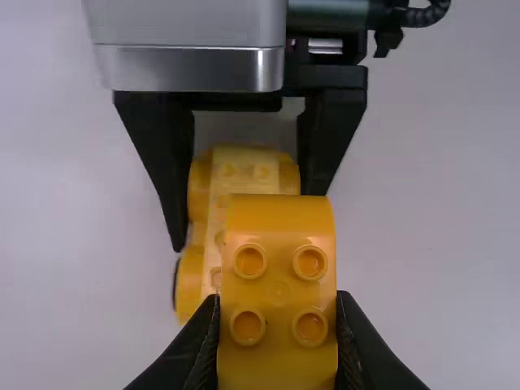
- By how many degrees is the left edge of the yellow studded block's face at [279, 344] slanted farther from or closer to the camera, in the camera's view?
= 0 degrees
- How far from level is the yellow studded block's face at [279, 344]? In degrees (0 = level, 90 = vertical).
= 7 degrees
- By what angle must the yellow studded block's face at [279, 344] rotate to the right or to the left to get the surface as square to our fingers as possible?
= turn it 2 degrees to the right
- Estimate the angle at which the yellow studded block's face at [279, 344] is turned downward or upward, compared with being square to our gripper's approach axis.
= 36 degrees upward
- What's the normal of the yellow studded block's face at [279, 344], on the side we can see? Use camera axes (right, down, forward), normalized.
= x=-0.06, y=-0.19, z=-0.98
